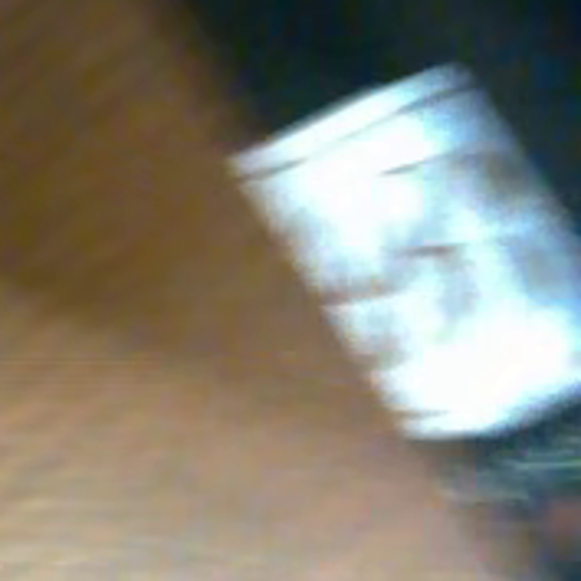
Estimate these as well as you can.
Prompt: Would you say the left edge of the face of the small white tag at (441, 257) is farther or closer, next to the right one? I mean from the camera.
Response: closer

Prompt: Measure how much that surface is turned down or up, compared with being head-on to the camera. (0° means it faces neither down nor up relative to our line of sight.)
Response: 2 degrees down

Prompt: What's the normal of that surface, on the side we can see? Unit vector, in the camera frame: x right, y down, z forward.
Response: (0.08, 0.06, -0.99)

